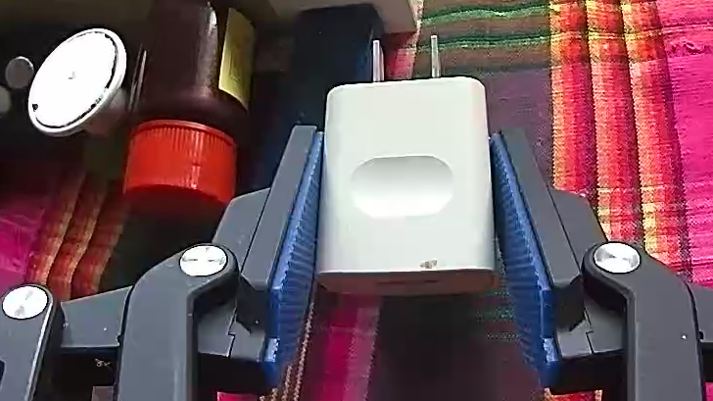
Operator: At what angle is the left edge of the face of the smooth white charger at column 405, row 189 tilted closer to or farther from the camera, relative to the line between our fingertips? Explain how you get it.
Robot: Normal (right, down, forward): x=-0.16, y=-0.27, z=-0.95
Line between the fingertips: x=1.00, y=0.01, z=-0.07
Result: 6 degrees farther
